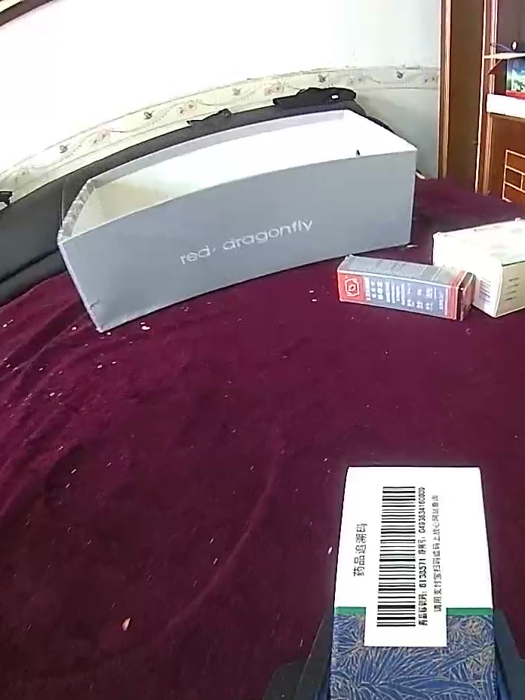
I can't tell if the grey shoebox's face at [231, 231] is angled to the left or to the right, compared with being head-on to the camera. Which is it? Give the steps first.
Normal (right, down, forward): [0.22, 0.64, -0.74]
Result: Right
